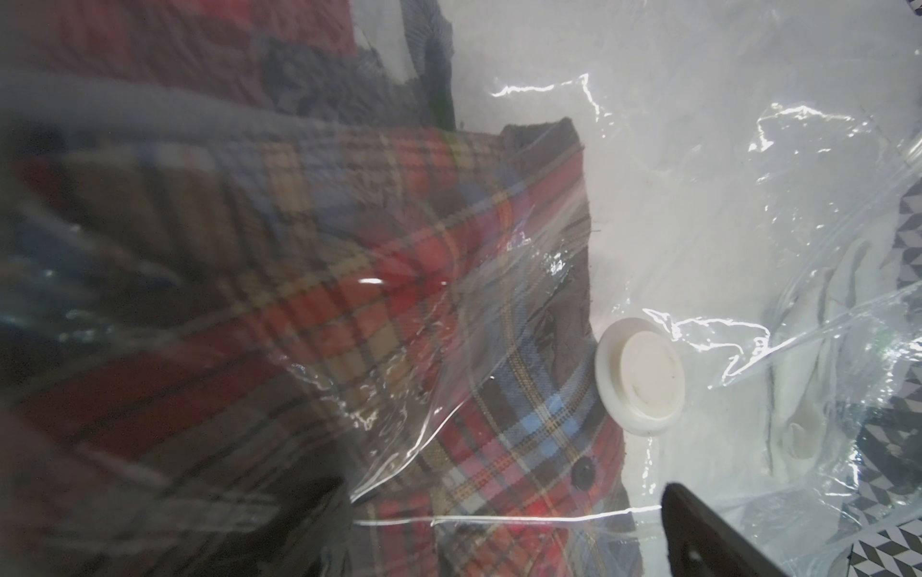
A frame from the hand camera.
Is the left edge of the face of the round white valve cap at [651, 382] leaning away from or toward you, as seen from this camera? Toward
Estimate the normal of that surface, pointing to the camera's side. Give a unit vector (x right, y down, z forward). x=0.40, y=-0.16, z=-0.90
